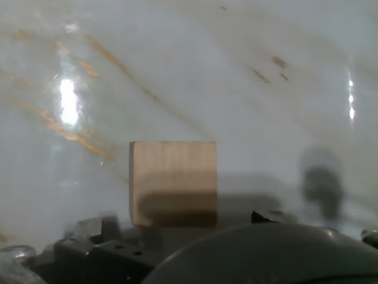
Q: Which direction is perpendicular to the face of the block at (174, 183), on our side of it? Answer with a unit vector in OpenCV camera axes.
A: (0.22, -0.03, -0.98)
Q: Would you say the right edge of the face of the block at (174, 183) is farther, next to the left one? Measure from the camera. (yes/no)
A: Yes.
